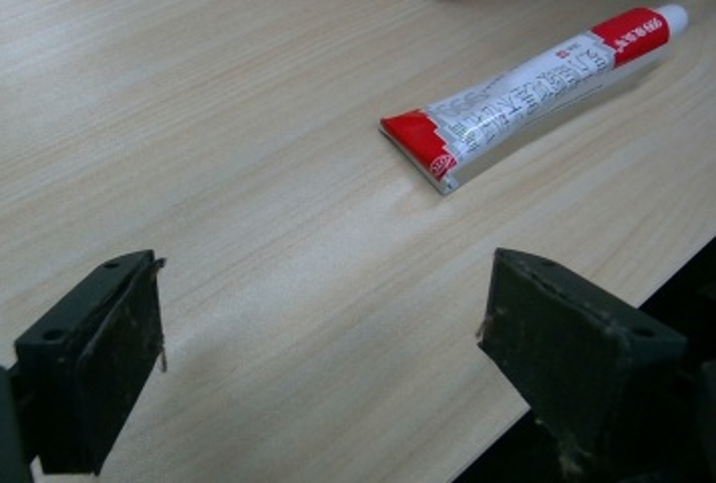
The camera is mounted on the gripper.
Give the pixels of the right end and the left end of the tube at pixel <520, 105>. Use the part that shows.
<687, 13> and <401, 170>
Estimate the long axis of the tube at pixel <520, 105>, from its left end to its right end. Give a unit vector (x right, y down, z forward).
(0.82, -0.48, 0.32)
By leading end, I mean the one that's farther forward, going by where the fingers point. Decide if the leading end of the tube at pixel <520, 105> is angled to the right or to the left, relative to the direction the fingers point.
Right.
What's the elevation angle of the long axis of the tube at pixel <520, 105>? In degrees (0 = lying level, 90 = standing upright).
6°.
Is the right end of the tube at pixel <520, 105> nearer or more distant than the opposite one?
More distant.
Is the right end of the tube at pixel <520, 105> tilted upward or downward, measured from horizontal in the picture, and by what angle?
Up by 29°.
